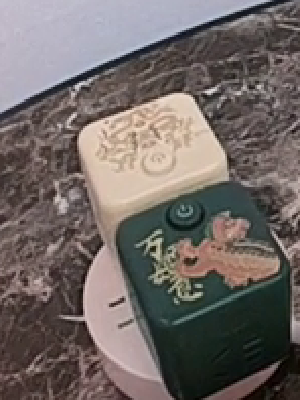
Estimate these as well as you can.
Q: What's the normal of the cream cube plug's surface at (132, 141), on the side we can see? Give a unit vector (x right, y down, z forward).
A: x=-0.15, y=-0.70, z=-0.70
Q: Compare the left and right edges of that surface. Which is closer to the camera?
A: Right.
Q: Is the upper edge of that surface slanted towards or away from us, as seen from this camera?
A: Away.
